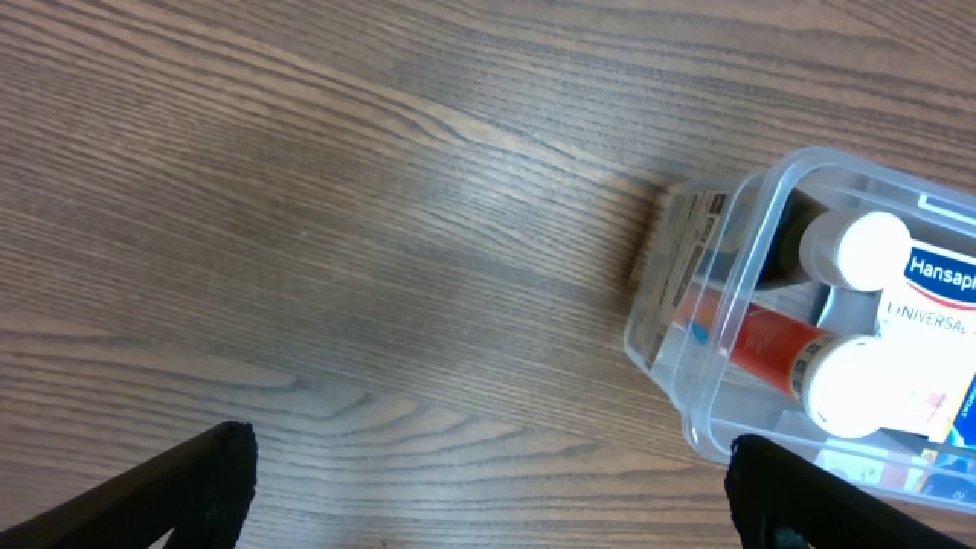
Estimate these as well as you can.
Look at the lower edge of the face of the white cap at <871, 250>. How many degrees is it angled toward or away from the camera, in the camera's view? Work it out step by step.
Normal (right, down, forward): [0.10, 0.12, -0.99]
Result: 6° away
